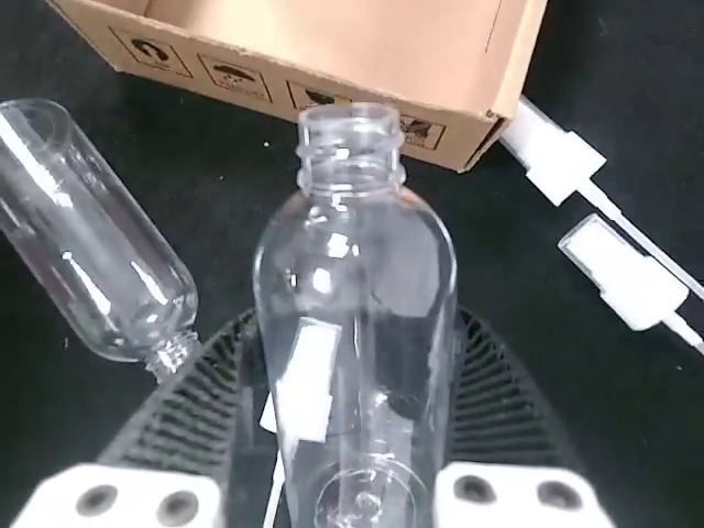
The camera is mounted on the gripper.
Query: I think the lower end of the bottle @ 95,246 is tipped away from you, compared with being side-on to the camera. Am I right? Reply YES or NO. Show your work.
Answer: Ends: lower 174,371; upper 6,102
Axis, upper to lower (right, down, forward): (0.56, 0.82, -0.07)
Result: NO
